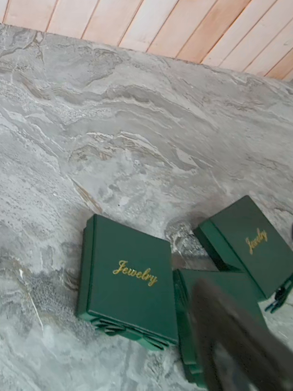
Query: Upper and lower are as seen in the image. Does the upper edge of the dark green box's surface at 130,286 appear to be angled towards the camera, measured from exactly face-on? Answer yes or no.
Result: No.
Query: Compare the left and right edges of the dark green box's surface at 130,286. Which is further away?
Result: The right edge.
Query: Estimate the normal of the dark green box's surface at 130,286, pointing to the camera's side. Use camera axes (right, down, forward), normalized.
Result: x=0.55, y=-0.45, z=-0.70
